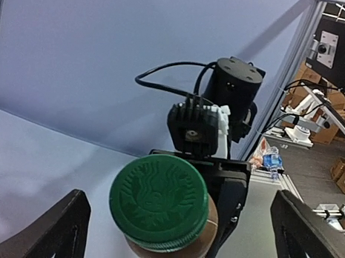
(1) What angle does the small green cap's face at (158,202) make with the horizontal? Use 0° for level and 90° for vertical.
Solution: 39 degrees.
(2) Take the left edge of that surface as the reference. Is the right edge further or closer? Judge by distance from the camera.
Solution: Closer.
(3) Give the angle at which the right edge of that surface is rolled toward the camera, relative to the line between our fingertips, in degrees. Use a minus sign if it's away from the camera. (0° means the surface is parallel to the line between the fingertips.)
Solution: 5
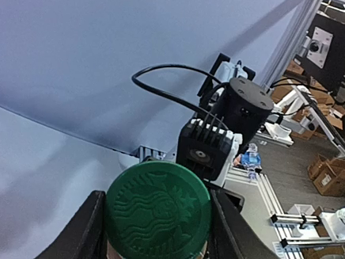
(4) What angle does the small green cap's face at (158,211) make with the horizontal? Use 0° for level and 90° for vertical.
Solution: 52 degrees.
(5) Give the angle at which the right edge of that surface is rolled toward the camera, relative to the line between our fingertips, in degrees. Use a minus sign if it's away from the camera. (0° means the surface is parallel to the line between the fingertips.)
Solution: 2
